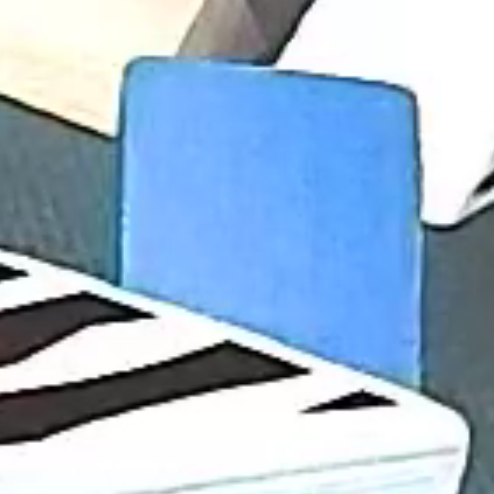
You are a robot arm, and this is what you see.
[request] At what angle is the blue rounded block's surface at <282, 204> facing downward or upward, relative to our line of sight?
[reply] 19 degrees up
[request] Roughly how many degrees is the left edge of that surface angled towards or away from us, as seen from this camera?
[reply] 12 degrees towards
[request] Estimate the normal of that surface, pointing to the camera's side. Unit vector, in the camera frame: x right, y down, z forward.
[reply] [0.18, -0.31, -0.93]
